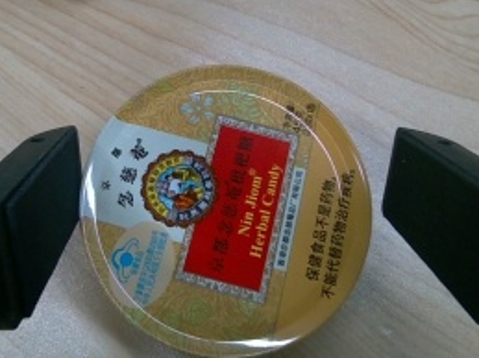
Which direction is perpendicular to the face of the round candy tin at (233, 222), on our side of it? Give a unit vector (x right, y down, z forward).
x=0.11, y=-0.16, z=-0.98

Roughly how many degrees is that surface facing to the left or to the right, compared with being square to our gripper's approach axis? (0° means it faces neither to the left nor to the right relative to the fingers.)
1° right.

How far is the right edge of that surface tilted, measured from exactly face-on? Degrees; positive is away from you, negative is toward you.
6

